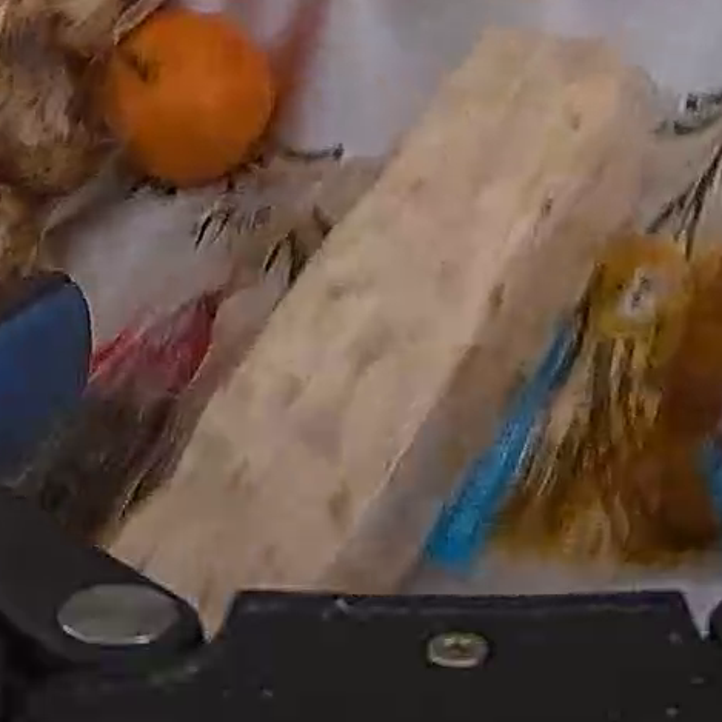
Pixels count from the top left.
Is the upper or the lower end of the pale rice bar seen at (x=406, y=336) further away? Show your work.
Ends: lower (x=199, y=620); upper (x=607, y=44)
Axis, upper to lower (right, down, forward): x=-0.56, y=0.79, z=-0.23
Result: the upper end
